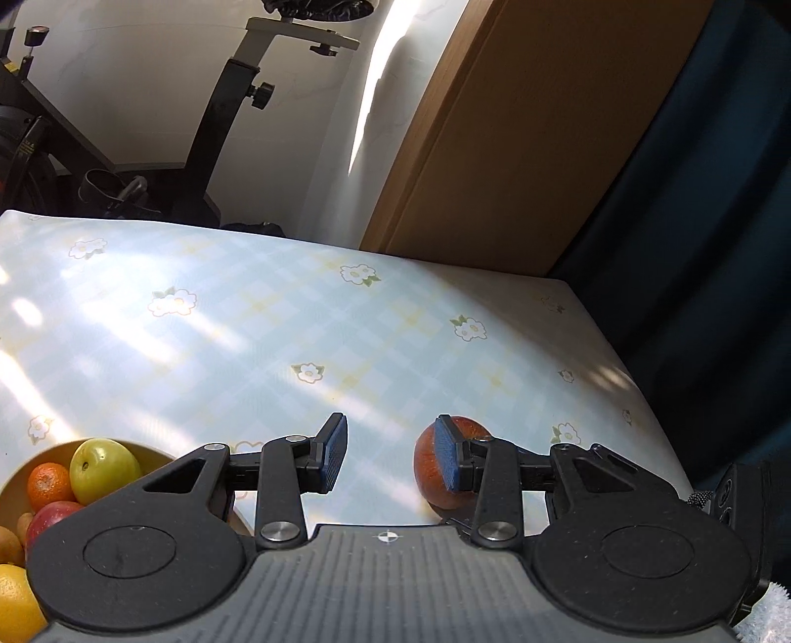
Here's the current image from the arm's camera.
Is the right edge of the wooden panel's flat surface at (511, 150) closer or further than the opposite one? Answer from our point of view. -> further
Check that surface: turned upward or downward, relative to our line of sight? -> down
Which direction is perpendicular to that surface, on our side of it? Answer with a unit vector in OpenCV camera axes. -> (0.24, 0.74, -0.63)
